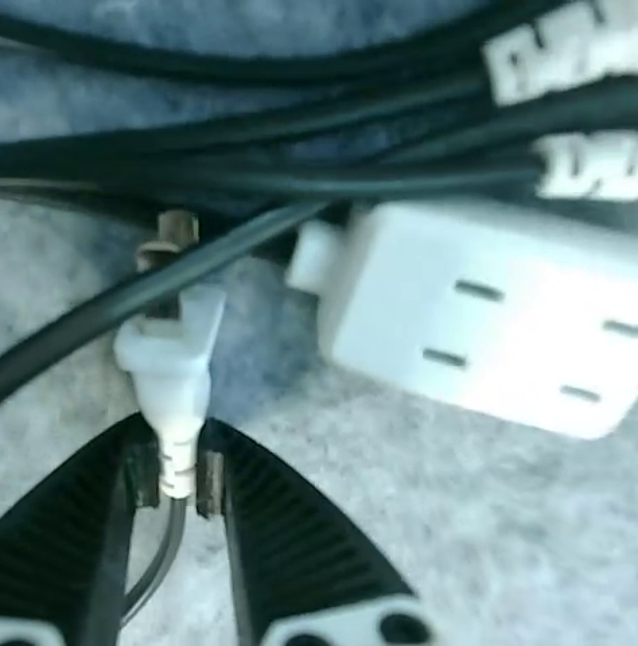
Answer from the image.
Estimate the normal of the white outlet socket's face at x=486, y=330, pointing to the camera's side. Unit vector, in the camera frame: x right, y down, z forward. [0.02, 0.44, -0.90]
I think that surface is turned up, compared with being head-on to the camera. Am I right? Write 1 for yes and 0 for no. 0
